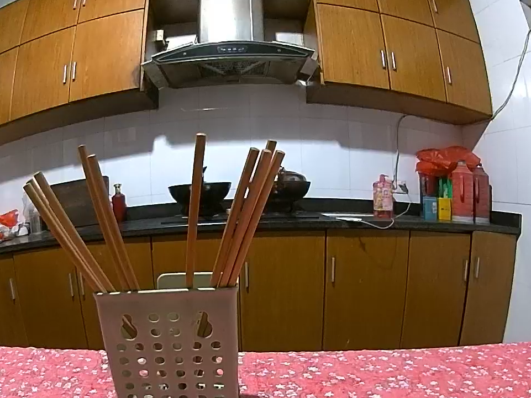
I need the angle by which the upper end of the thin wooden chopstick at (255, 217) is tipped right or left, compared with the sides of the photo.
20° right
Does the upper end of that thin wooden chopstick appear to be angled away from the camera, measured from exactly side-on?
No
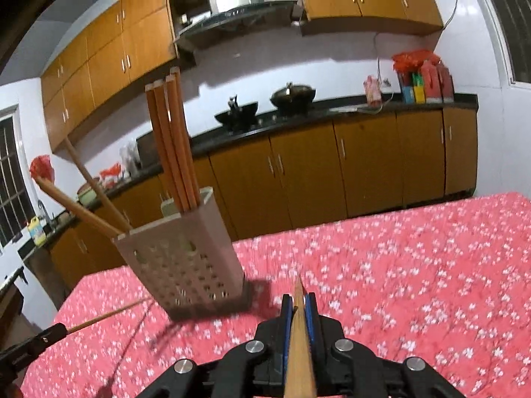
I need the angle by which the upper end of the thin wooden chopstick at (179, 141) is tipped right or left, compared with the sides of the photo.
9° left
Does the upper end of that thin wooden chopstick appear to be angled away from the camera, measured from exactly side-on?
No
